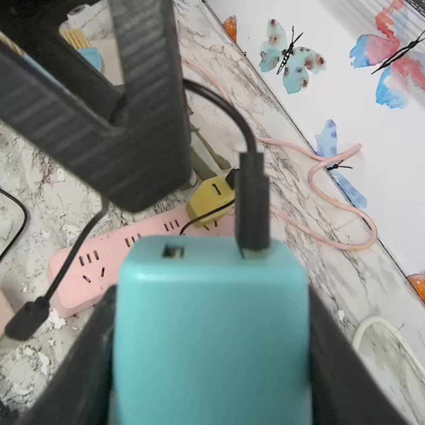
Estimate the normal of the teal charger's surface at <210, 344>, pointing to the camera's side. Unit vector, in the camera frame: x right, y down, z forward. (0.06, 0.16, -0.99)
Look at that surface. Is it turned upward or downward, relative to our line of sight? down
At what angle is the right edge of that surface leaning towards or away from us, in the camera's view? 3° away
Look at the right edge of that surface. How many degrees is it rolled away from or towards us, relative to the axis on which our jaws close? 2° away
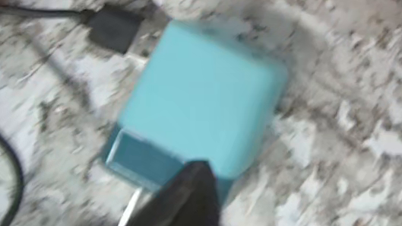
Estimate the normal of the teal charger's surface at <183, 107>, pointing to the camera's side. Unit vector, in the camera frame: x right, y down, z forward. (-0.30, 0.11, -0.95)
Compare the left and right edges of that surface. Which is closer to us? right
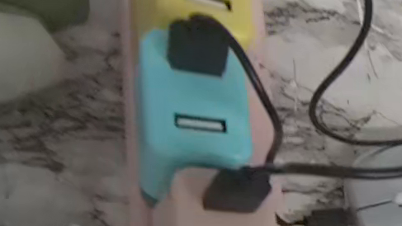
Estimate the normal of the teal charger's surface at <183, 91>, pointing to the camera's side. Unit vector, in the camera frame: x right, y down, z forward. (0.14, -0.43, -0.89)
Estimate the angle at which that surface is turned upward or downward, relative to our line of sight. 27° up
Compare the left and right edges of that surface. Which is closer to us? left
